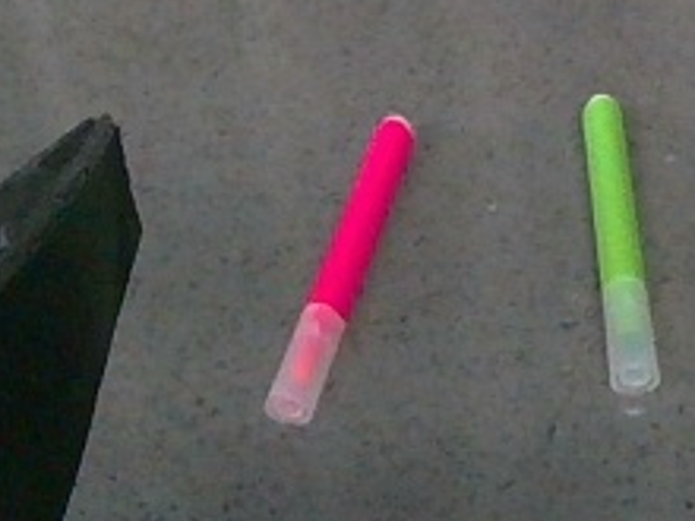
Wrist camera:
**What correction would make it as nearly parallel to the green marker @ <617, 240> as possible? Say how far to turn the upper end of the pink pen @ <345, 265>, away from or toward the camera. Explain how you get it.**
Ends: upper <403, 117>; lower <284, 423>
Axis, lower to upper (right, down, forward): x=0.28, y=-0.72, z=0.63
Other ends: upper <599, 95>; lower <636, 394>
Other axis, lower to upper: x=0.08, y=-0.73, z=0.68
Result: Turn it away from the camera by 4°

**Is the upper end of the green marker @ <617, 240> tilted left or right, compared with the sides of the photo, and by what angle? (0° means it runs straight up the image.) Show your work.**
Ends: upper <599, 95>; lower <636, 394>
Result: Left by 7°

